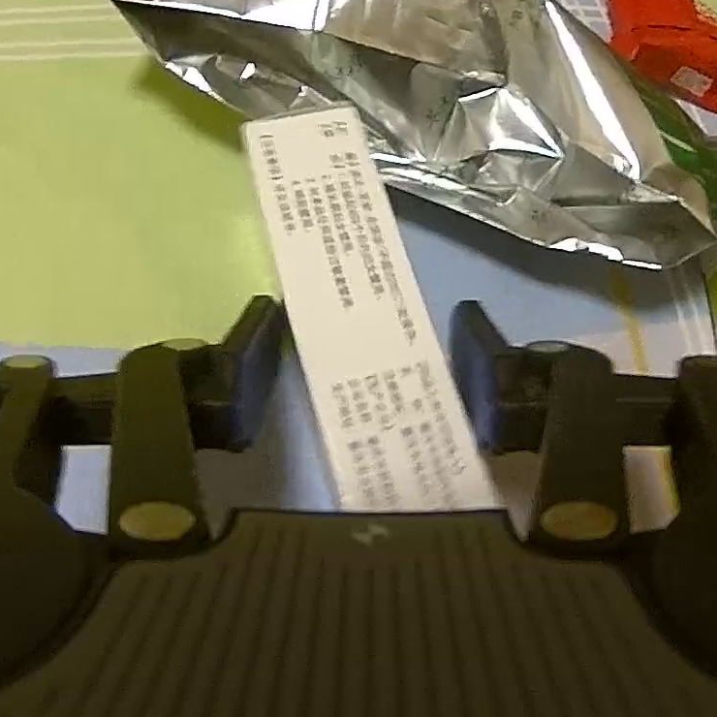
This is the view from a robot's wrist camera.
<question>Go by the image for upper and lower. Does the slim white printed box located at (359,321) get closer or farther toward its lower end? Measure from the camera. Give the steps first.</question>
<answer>Ends: lower (428,531); upper (295,107)
Axis, upper to lower (right, down, forward): x=0.28, y=0.93, z=-0.25
Result: closer</answer>
